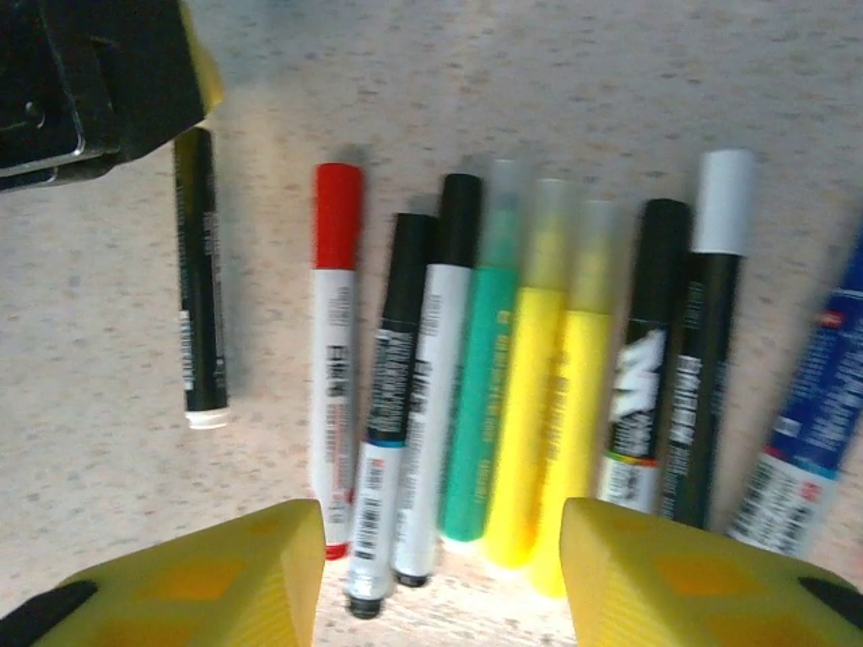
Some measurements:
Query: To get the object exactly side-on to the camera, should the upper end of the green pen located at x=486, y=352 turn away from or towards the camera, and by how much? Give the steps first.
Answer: Ends: upper x=512, y=159; lower x=458, y=548
Axis, lower to upper (right, down, forward): (0.13, -0.99, -0.03)
Result: turn it away from the camera by 5 degrees
